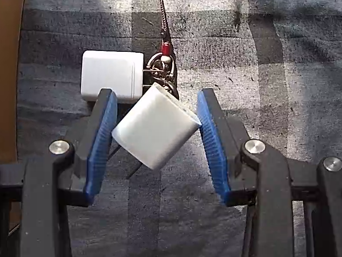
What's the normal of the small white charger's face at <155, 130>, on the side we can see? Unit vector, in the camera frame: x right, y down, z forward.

x=0.03, y=0.18, z=-0.98

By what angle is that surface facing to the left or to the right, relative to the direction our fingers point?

1 degree to the left

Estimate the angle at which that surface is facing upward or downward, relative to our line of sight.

11 degrees downward

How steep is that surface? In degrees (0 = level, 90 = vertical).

6 degrees

